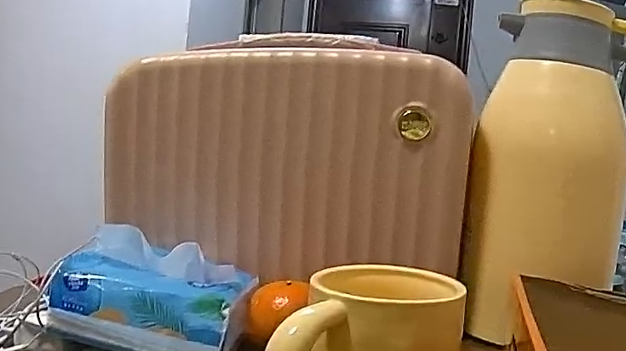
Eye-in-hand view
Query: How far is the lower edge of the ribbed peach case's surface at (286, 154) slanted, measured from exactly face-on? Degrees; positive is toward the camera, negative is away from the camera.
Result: -1
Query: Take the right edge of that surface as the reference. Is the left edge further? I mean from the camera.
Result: yes
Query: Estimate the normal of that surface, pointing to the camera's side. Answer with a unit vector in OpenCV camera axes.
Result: [-0.13, 0.05, -0.99]
